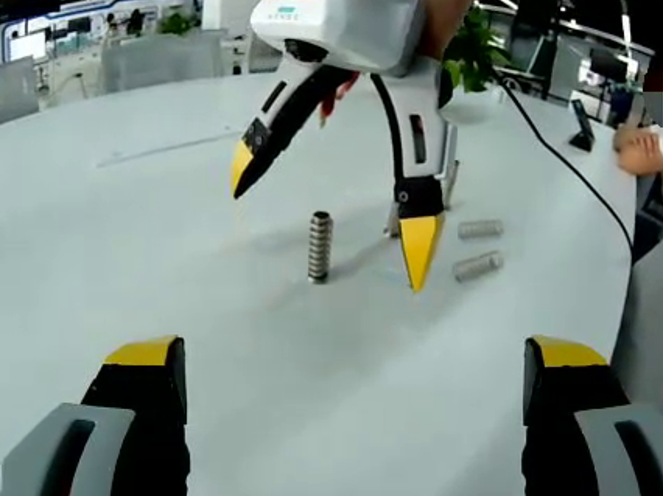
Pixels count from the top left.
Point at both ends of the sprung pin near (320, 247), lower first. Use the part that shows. (317, 282) and (322, 212)
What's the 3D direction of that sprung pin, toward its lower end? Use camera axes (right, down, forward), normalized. x=-0.07, y=0.79, z=0.61
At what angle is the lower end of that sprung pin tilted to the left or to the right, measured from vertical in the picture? to the left by 4 degrees
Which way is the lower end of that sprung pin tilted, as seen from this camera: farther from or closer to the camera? farther from the camera
